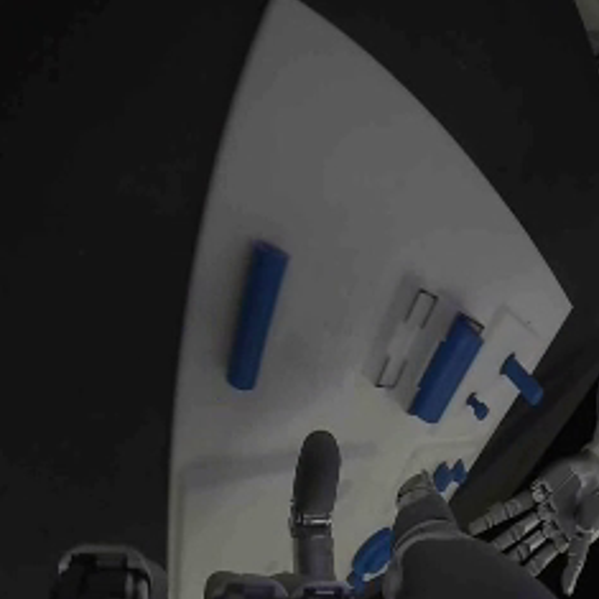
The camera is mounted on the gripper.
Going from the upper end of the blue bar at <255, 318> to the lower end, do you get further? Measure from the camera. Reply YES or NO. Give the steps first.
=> Ends: lower <238, 389>; upper <274, 246>
Axis, upper to lower (right, down, forward): x=-0.34, y=0.90, z=0.26
Result: YES
